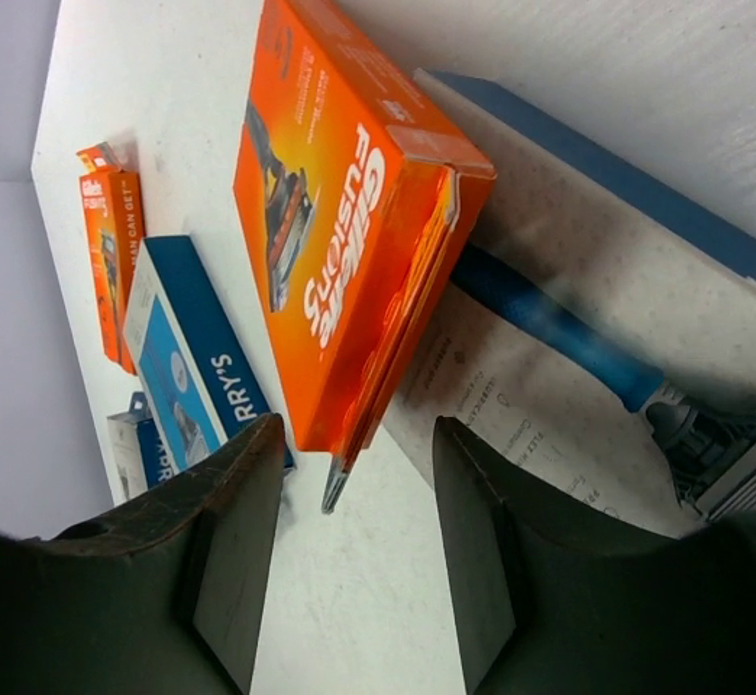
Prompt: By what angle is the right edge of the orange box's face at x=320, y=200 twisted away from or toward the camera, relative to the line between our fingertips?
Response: 66 degrees toward.

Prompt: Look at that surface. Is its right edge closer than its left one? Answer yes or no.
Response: Yes.

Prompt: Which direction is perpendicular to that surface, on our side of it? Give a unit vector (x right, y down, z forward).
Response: (-0.90, -0.02, -0.44)

